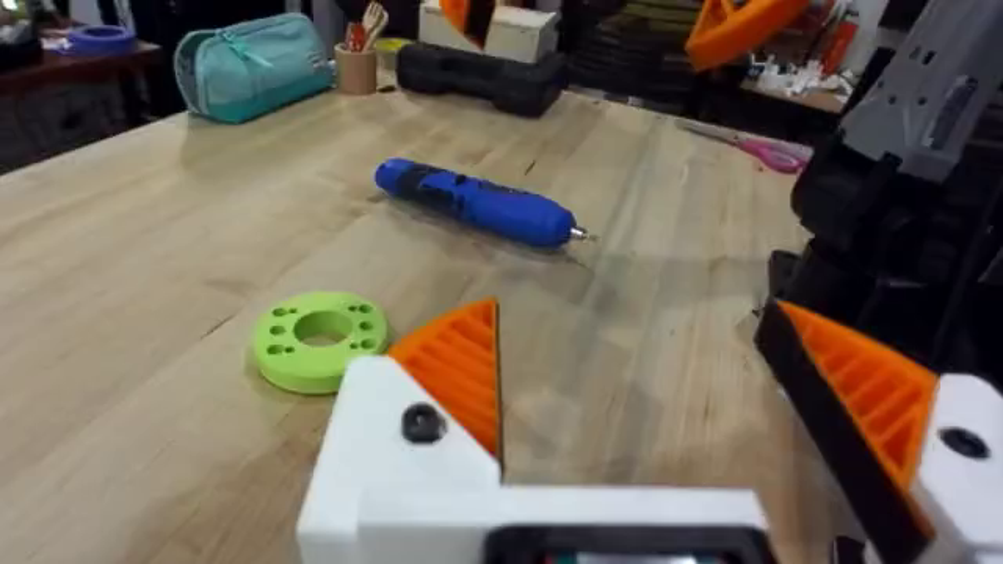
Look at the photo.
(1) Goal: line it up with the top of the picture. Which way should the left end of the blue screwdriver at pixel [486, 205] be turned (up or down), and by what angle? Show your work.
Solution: Ends: left [376, 170]; right [593, 240]
Result: turn it down by 18 deg
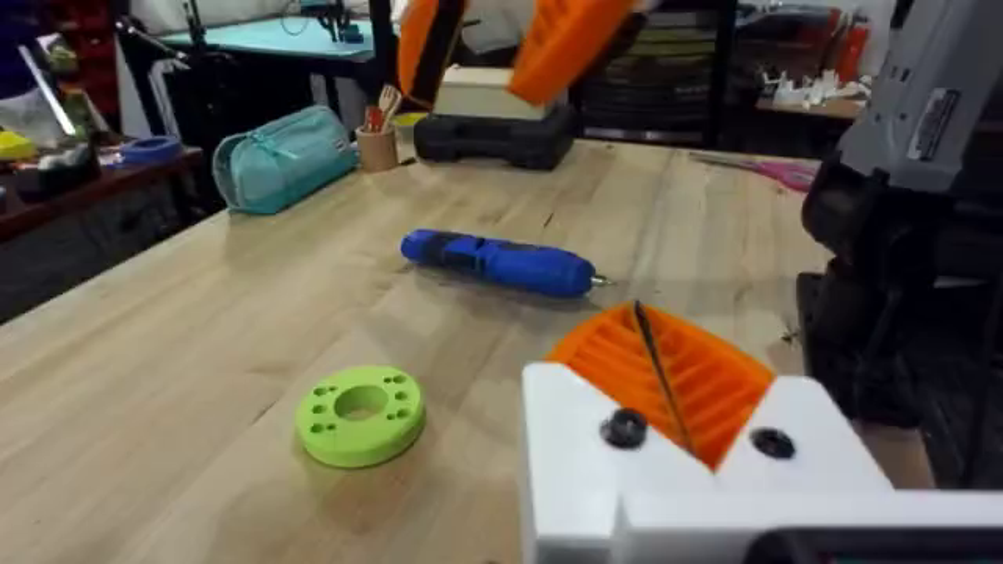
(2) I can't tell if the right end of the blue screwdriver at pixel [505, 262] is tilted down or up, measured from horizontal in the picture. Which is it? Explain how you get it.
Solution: Ends: right [609, 286]; left [402, 238]
Result: down
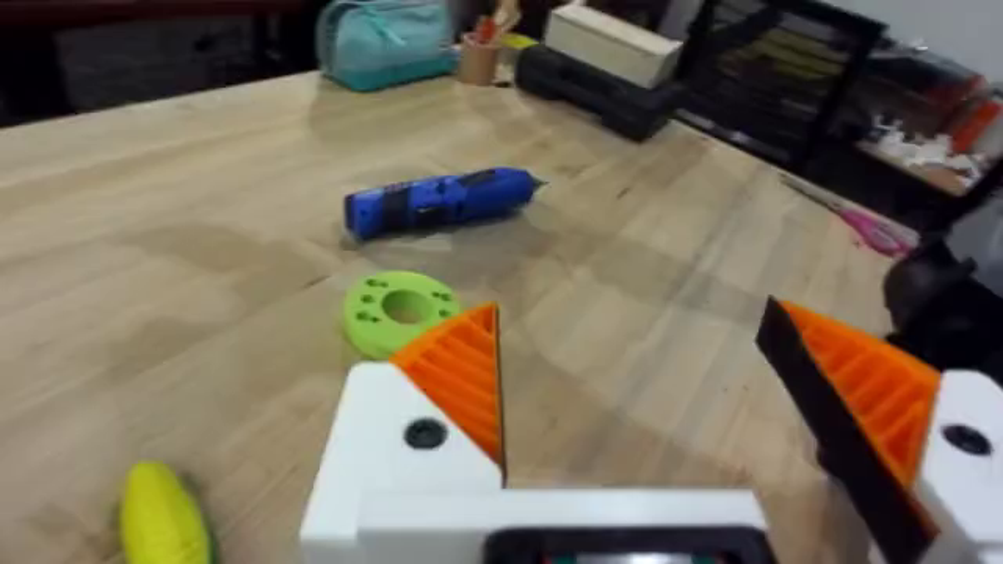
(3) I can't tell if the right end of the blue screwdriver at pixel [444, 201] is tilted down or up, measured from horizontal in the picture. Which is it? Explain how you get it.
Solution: Ends: right [543, 183]; left [344, 220]
Result: up
